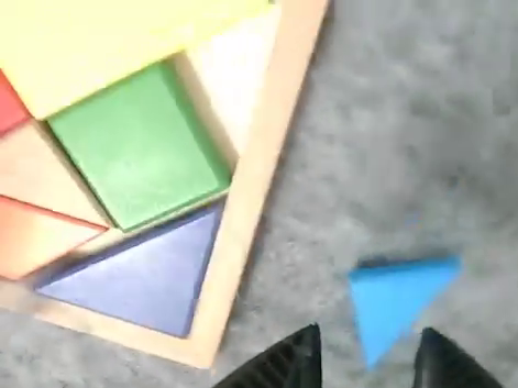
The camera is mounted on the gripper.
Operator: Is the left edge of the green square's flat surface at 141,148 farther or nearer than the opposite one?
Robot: farther
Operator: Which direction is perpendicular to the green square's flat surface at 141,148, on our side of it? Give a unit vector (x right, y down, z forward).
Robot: [-0.18, 0.28, -0.94]
